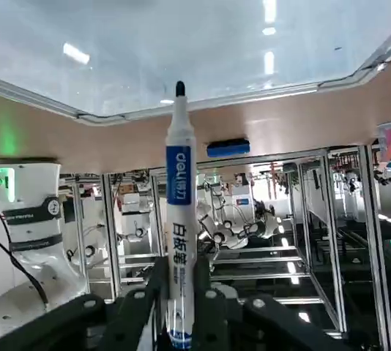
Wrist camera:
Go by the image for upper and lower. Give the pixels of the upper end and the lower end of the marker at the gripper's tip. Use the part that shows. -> (179,81) and (182,349)
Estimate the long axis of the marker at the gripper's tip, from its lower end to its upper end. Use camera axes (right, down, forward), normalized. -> x=0.00, y=-0.99, z=-0.15
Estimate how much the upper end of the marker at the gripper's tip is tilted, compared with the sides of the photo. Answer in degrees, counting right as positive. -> -1
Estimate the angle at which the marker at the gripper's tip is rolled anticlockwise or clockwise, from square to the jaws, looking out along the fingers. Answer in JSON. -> {"direction": "none", "degrees": 0}
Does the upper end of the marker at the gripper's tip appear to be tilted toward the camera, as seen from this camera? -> yes
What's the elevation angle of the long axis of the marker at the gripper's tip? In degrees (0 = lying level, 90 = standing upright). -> 79°
